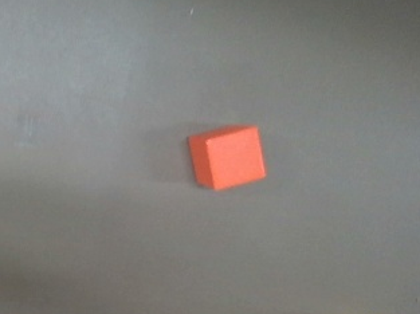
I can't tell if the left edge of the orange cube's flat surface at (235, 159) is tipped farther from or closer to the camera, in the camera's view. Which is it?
Closer
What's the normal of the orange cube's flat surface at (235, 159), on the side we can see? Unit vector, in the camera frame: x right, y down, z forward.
[0.35, 0.12, -0.93]
